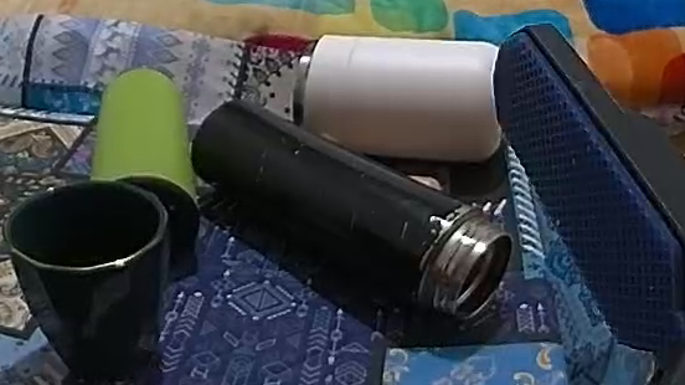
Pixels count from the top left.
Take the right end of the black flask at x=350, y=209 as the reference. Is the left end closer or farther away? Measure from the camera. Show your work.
Ends: left x=203, y=121; right x=500, y=289
Axis, right to left (right, down, forward): [-0.72, -0.43, 0.54]
Result: Farther away
